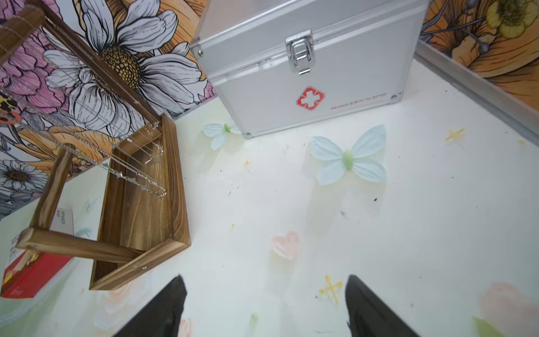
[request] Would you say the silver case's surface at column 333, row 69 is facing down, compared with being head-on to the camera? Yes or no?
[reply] yes
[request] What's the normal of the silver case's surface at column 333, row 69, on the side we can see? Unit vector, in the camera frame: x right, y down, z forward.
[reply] x=-0.02, y=0.85, z=-0.52
